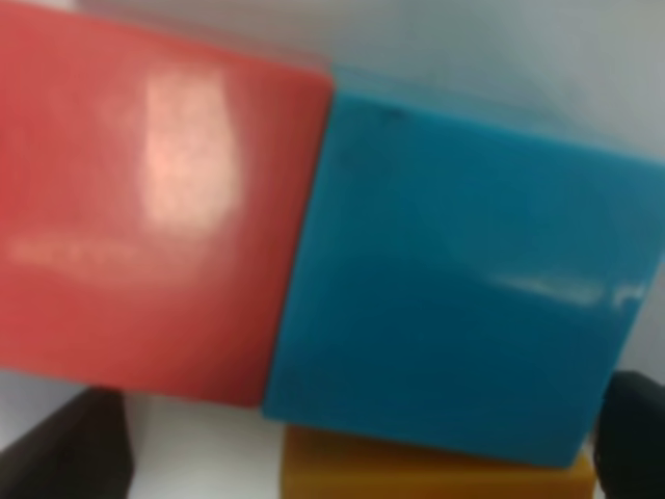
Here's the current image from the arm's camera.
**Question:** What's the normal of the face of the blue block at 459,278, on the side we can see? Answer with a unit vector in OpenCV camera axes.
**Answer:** [0.01, 0.31, -0.95]

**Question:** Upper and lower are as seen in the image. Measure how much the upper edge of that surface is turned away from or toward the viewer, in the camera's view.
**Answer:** 21° toward

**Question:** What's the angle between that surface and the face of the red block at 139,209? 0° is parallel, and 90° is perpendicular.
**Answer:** 1°

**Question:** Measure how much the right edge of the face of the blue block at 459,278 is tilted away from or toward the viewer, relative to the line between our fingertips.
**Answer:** 1° toward

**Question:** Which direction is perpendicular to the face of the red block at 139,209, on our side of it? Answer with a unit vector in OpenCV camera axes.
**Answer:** [0.03, 0.31, -0.95]

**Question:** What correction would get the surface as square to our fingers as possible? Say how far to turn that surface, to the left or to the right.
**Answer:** 0°

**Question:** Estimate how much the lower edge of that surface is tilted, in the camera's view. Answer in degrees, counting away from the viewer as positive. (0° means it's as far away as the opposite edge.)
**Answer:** 15

